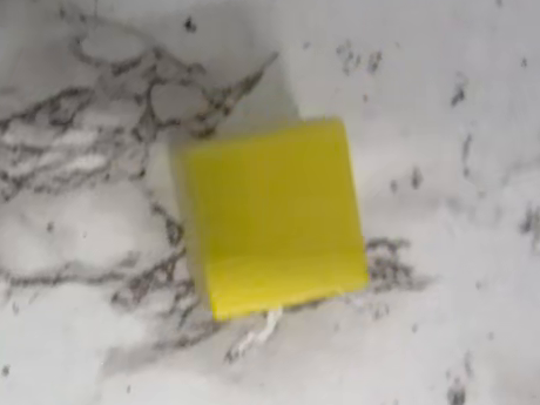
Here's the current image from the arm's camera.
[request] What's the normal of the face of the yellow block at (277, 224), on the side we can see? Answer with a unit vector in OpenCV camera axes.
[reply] x=0.21, y=0.11, z=-0.97
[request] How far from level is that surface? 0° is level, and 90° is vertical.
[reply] 1°
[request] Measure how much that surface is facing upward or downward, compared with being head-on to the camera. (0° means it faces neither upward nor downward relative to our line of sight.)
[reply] 8° down
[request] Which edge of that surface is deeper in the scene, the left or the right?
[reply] Right
